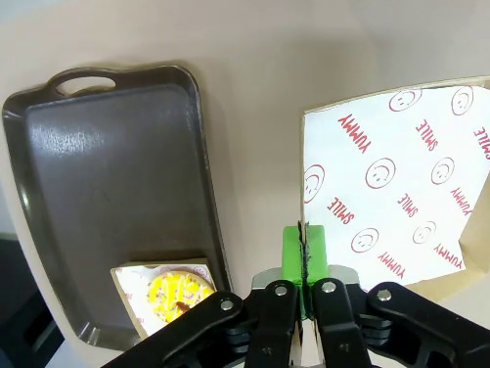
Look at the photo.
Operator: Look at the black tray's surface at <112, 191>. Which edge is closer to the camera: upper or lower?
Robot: the upper edge
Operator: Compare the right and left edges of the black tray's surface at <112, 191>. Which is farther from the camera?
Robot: the left edge
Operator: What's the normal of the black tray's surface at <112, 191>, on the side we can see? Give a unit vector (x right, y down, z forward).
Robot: [-0.14, 0.34, -0.93]
